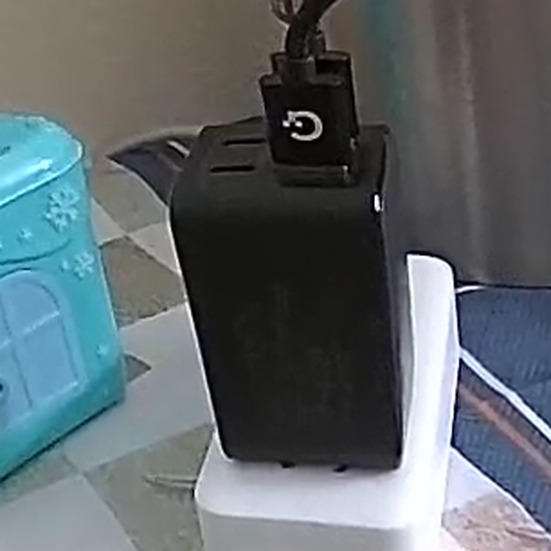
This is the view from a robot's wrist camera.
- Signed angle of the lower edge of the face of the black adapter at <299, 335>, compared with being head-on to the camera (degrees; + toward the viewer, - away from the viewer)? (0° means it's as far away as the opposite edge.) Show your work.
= Normal (right, down, forward): [-0.12, 0.51, -0.85]
Result: -34
